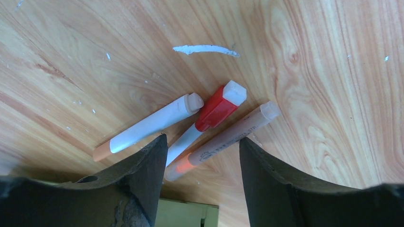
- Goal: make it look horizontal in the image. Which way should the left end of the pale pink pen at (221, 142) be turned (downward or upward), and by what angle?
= Turn it 32 deg up.
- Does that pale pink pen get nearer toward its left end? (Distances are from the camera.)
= Nope.
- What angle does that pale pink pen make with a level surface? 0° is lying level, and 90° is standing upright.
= 2 deg.
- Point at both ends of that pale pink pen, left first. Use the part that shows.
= (165, 177) and (277, 106)
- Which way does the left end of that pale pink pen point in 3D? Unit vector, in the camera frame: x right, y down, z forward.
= [-0.63, 0.51, 0.58]
